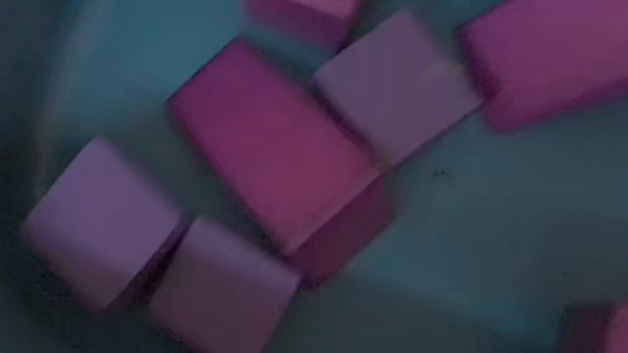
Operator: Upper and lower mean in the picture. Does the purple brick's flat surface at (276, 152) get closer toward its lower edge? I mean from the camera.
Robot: yes
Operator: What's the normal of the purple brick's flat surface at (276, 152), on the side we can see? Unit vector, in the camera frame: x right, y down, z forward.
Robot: (-0.23, -0.32, -0.92)
